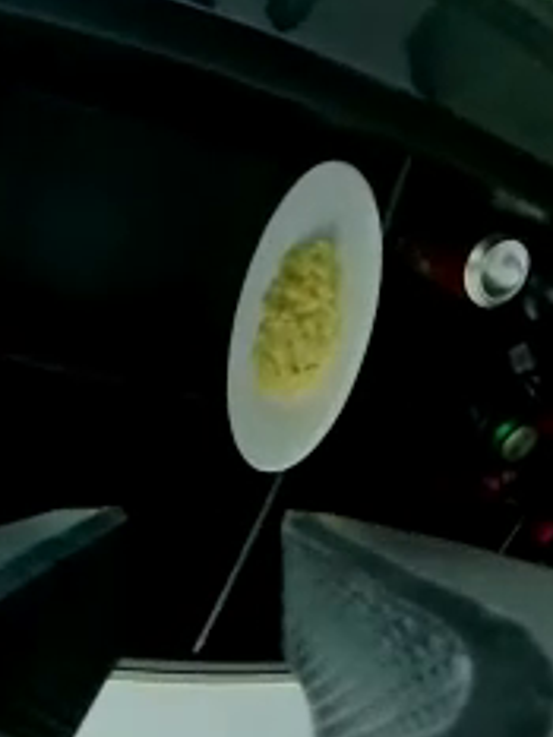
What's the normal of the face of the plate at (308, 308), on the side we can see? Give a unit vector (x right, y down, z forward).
(-0.89, -0.15, -0.43)
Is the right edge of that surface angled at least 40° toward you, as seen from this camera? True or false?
True
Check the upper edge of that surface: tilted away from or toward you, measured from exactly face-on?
Away
